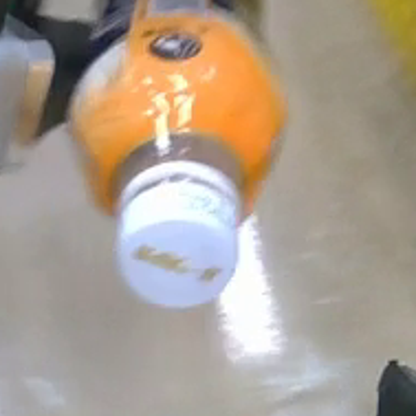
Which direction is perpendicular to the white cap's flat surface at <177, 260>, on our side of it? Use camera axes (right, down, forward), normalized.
(0.02, 0.56, -0.83)

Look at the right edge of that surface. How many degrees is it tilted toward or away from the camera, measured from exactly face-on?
0 degrees

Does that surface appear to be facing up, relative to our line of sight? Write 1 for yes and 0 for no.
0

